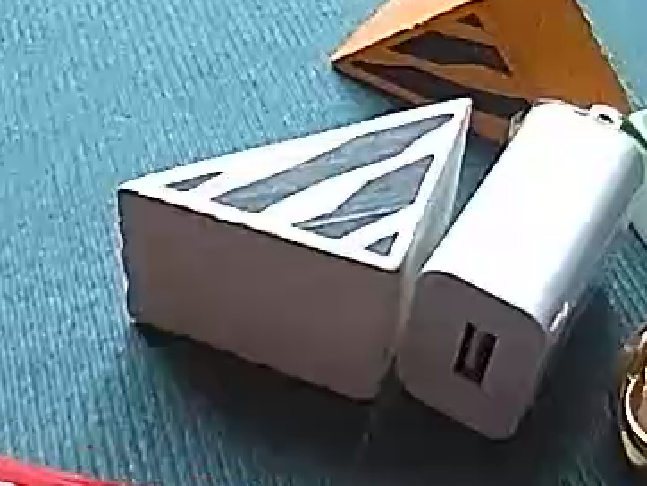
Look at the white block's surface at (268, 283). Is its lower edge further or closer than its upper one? further
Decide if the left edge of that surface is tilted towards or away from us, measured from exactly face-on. away from us
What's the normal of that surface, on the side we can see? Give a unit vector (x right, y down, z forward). [-0.32, 0.65, -0.68]
